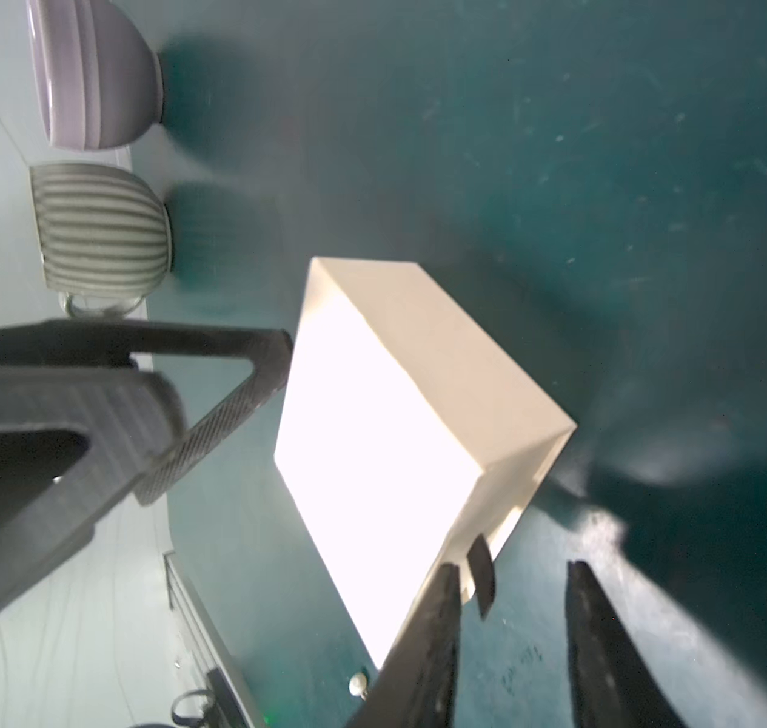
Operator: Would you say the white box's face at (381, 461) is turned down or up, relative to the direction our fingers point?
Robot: Up.
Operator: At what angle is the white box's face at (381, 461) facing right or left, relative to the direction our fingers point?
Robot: 41 degrees left.
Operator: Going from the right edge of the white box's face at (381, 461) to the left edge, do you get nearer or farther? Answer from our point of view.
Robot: Farther.
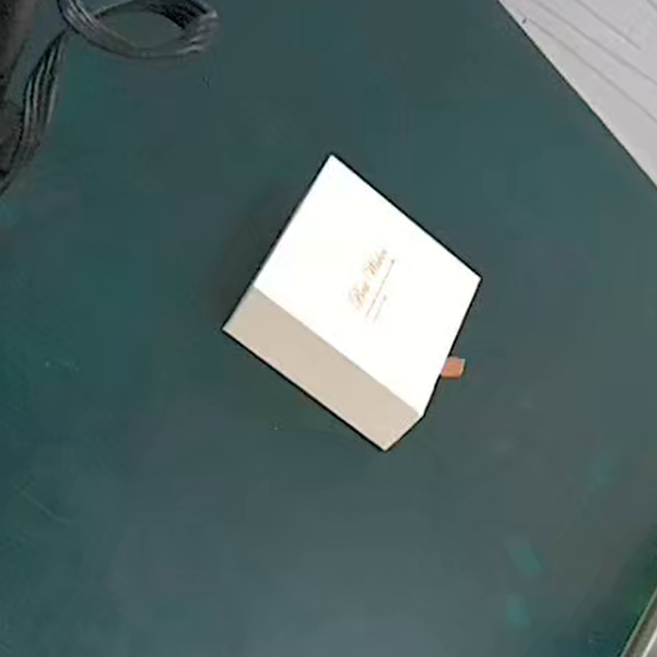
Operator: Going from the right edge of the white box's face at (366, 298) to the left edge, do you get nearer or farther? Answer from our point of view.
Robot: Nearer.
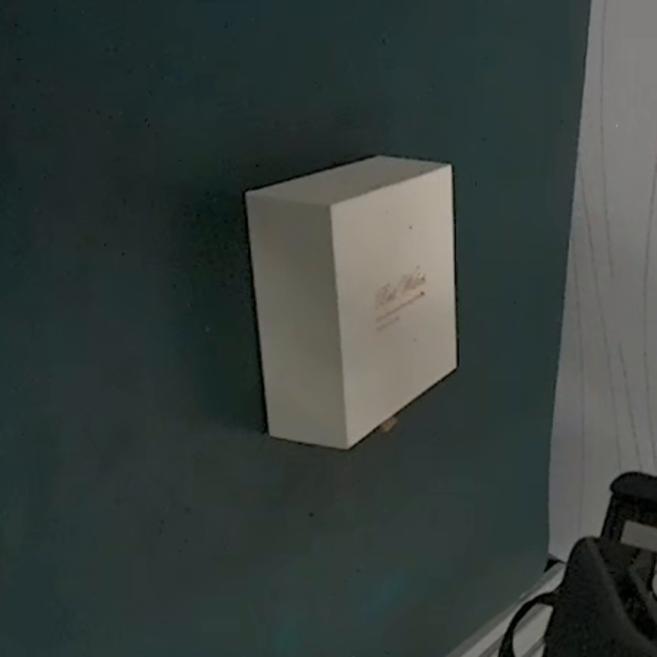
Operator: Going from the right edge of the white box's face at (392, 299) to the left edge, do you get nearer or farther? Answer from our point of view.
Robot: Nearer.
